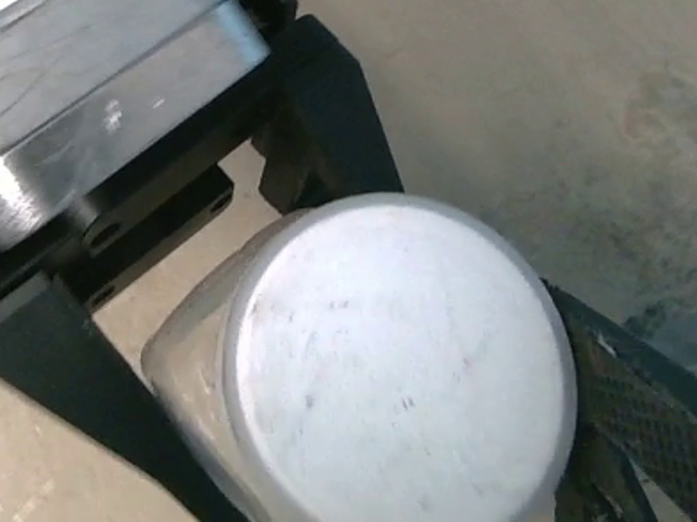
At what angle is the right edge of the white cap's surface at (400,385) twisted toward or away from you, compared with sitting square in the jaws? away by 2°
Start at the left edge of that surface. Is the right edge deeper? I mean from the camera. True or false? true
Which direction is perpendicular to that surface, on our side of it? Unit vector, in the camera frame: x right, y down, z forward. (0.16, -0.17, -0.97)
